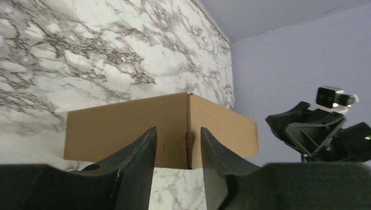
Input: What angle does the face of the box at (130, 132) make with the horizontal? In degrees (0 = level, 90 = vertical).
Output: 90 deg.
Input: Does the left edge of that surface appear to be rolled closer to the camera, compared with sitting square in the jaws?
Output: No.
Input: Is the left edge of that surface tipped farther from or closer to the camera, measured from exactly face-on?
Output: Farther.
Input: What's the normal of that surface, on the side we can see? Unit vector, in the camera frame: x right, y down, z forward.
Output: [-0.52, -0.15, -0.84]
